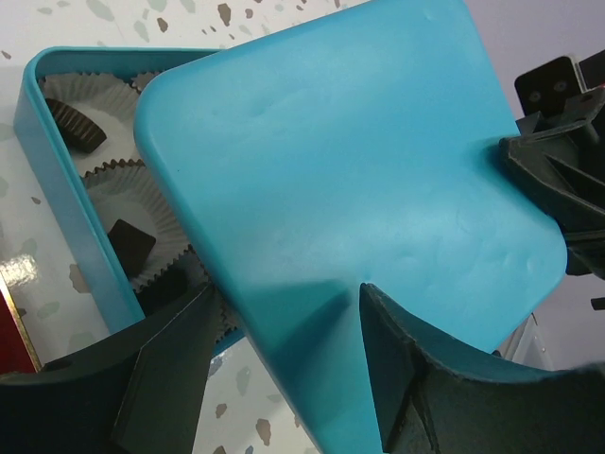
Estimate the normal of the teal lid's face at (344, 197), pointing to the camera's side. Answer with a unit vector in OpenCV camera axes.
x=0.40, y=-0.08, z=-0.91

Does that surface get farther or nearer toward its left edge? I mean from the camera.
nearer

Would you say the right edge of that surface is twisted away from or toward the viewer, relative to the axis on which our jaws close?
away from the viewer

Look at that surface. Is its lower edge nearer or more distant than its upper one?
nearer

